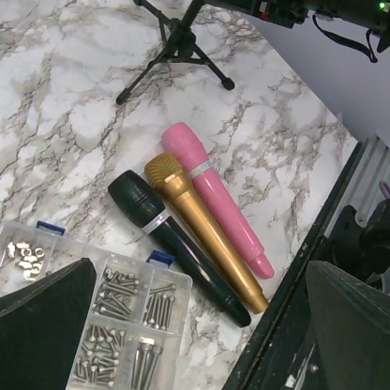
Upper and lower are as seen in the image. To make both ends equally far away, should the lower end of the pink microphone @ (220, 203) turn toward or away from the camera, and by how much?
turn it 5° toward the camera
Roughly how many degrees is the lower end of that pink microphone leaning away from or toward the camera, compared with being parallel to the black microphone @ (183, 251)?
6° toward
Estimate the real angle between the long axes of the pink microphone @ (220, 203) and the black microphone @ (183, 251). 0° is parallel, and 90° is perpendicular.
9°
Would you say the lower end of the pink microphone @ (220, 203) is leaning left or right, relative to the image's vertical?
right
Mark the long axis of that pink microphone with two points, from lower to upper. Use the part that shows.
(268, 278) and (170, 127)
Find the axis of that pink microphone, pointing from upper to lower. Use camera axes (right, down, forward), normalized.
(0.55, 0.84, 0.02)
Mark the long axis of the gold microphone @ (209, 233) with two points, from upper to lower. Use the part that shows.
(154, 157) and (264, 309)
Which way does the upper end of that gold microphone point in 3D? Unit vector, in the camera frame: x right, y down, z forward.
(-0.58, -0.81, -0.05)
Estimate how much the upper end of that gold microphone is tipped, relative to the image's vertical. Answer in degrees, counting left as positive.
36
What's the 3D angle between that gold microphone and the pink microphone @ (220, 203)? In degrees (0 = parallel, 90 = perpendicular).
3°
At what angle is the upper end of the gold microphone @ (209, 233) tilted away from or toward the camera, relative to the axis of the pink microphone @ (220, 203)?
2° toward
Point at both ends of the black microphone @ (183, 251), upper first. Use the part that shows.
(116, 178) and (249, 323)
